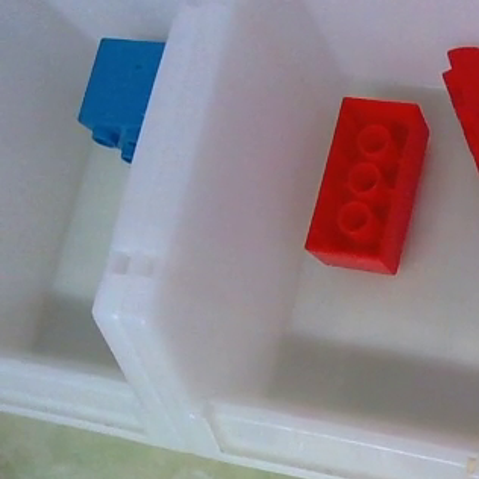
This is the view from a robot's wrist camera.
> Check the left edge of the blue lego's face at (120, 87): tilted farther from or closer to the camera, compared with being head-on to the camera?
Farther
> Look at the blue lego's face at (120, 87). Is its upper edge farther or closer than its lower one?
Farther
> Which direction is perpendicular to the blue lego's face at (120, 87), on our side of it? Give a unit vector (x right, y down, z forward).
(-0.51, -0.33, -0.79)
